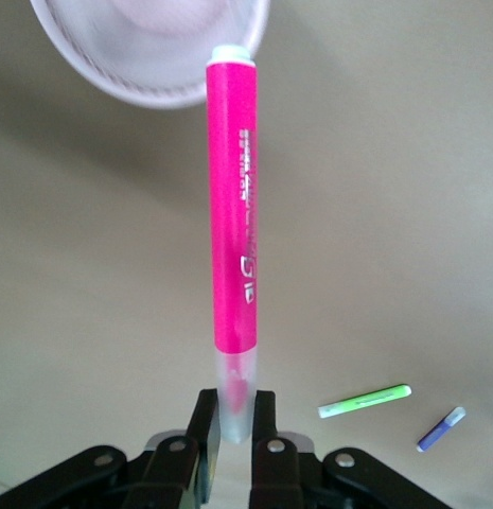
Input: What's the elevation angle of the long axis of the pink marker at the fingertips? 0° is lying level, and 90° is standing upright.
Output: 26°
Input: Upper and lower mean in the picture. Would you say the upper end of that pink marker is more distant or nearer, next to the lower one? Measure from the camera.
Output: nearer
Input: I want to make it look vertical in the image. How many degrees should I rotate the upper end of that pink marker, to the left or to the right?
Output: turn it right by 1°
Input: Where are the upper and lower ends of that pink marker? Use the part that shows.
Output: x=230, y=46 and x=239, y=442
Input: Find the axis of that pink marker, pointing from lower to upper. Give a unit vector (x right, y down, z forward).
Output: [-0.01, -0.96, -0.26]
